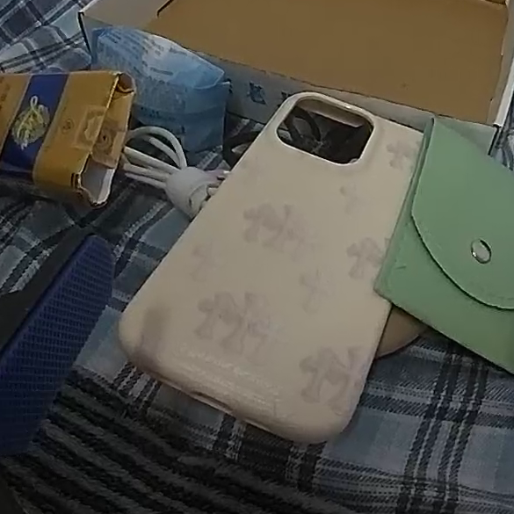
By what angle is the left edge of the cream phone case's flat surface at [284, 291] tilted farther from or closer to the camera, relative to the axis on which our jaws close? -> 10° closer
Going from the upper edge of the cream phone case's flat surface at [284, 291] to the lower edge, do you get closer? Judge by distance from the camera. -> yes
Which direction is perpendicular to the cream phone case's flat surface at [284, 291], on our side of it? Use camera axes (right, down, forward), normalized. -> x=0.08, y=-0.58, z=-0.81
